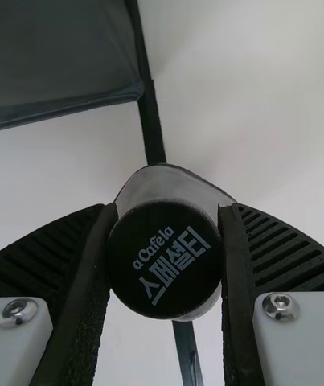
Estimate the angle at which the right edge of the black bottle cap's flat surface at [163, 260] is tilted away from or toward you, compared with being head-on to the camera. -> Toward me by 7 degrees.
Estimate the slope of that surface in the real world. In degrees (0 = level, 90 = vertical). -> 11 degrees.
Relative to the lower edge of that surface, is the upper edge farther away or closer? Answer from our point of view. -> Closer.
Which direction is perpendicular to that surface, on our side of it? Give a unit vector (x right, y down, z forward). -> [-0.12, 0.09, -0.99]
